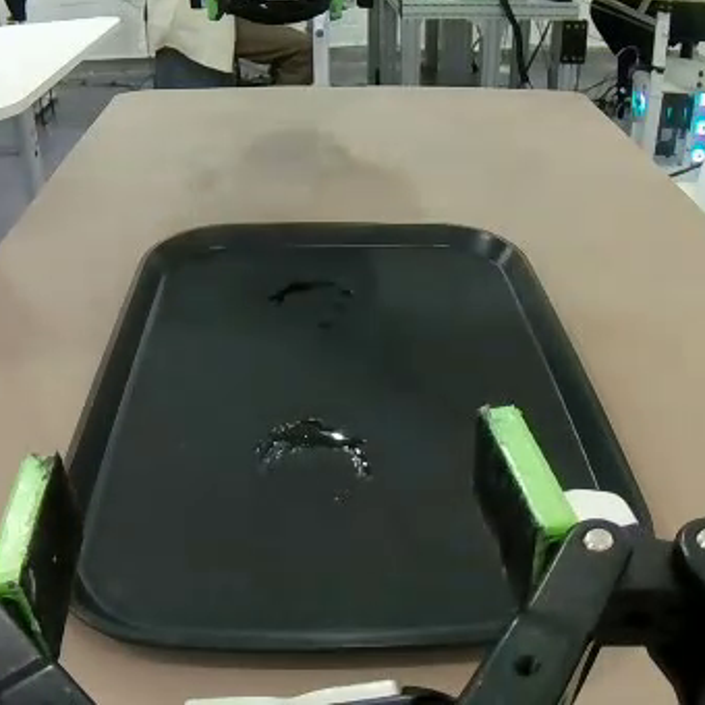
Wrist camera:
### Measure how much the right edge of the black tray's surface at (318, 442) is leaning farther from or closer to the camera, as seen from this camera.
2° farther.

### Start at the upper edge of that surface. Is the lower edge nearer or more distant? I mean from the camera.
Nearer.

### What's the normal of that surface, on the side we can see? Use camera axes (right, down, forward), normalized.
(0.05, -0.80, -0.60)

